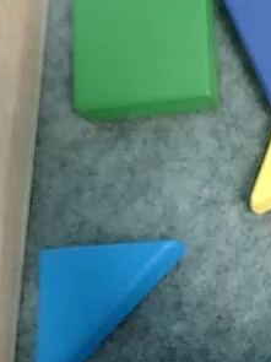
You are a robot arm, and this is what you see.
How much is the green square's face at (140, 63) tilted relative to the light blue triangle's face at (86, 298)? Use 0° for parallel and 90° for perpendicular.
1 degree
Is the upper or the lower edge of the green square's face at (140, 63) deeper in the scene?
upper
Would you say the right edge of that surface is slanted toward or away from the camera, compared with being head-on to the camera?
toward
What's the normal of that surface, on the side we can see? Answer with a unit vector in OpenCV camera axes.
x=-0.36, y=-0.32, z=-0.88
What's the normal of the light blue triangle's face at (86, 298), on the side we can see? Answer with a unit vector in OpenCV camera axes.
x=-0.34, y=-0.32, z=-0.88
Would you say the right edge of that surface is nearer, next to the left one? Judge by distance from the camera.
yes
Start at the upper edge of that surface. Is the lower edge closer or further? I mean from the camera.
closer
